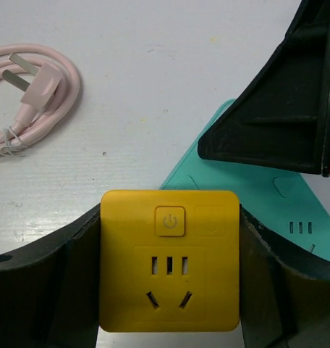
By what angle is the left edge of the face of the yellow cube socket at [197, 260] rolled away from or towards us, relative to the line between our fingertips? Towards us by 3°
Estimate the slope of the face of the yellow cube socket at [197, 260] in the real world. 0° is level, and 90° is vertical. 9°
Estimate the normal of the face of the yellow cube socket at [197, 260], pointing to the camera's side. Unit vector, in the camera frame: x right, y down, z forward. (-0.03, -0.17, -0.99)
